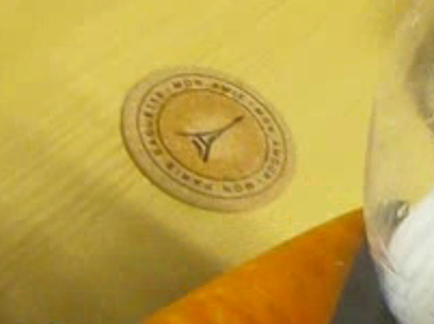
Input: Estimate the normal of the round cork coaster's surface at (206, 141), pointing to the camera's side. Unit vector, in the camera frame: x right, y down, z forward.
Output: x=0.25, y=-0.53, z=-0.81
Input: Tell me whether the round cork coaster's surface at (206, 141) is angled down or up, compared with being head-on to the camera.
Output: Up.
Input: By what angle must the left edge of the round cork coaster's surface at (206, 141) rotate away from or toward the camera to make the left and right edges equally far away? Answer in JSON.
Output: {"turn": "away", "degrees": 17}
